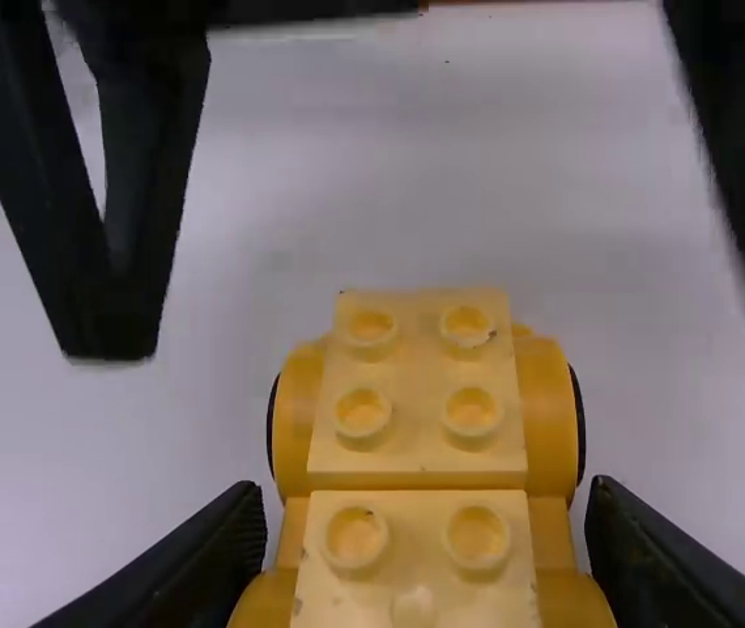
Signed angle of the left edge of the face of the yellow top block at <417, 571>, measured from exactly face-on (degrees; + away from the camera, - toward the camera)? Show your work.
Normal (right, down, forward): x=-0.12, y=-0.62, z=-0.77
Result: 3

